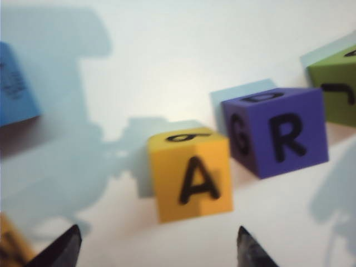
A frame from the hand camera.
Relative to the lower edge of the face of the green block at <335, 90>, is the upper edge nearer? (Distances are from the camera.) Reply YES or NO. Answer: YES
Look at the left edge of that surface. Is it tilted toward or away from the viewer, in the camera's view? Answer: Away from the viewer.
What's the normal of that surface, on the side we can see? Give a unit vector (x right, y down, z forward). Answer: (-0.90, 0.44, -0.04)
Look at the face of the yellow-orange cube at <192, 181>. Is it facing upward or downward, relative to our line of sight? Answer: Downward.
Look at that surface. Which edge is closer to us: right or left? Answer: The left edge.
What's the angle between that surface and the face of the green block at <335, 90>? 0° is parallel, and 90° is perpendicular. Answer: 90 degrees.
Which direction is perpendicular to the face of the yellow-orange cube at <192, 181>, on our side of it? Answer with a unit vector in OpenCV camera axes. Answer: (0.14, 0.22, -0.97)
